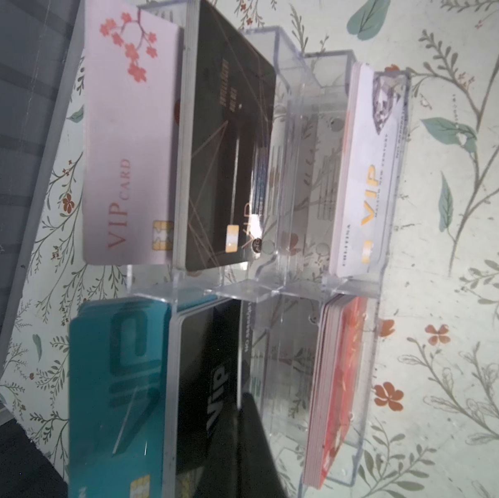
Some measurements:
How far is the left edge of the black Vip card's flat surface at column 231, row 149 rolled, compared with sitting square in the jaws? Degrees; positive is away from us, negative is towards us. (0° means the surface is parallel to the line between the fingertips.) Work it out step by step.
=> Normal (right, down, forward): (0.79, 0.15, -0.59)
Line between the fingertips: (1.00, 0.00, 0.05)
Result: -50
